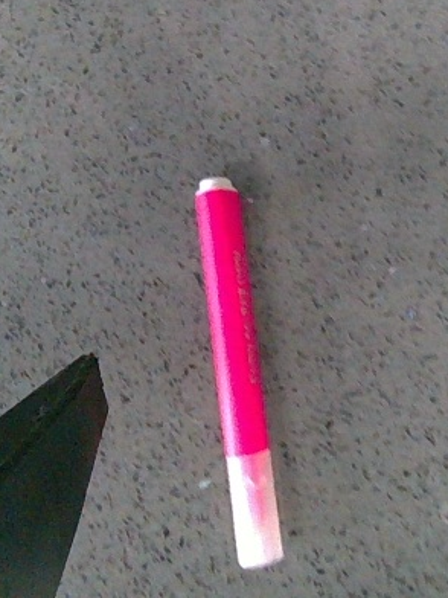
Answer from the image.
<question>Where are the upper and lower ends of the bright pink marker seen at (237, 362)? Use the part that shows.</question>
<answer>(217, 177) and (260, 567)</answer>
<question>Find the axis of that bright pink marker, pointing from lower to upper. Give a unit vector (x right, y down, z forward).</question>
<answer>[-0.11, -0.99, 0.11]</answer>
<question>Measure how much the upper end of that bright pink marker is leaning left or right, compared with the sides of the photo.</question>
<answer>left by 6°</answer>
